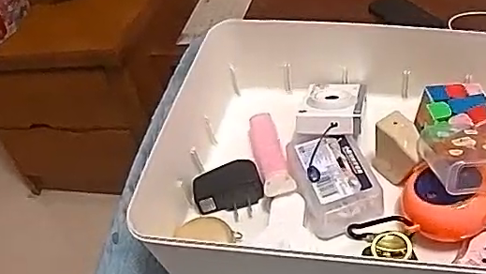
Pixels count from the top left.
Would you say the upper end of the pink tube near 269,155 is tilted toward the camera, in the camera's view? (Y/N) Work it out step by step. Ends: upper 256,112; lower 282,197
Axis, lower to upper (right, down, forward): (-0.18, -0.68, 0.71)
Result: N
